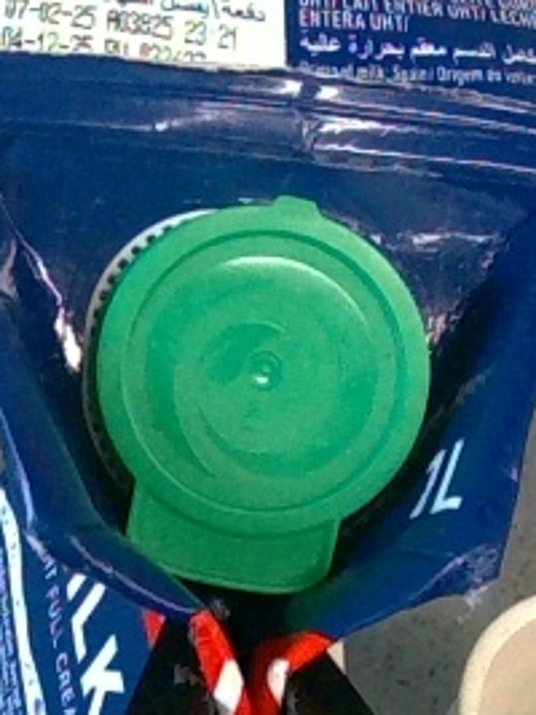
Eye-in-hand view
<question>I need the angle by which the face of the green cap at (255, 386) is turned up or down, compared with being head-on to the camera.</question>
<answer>0°.</answer>
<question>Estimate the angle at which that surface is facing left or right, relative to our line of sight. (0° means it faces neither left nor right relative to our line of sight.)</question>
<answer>6° right.</answer>
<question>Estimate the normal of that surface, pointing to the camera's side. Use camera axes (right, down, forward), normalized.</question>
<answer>(0.11, -0.02, -0.99)</answer>
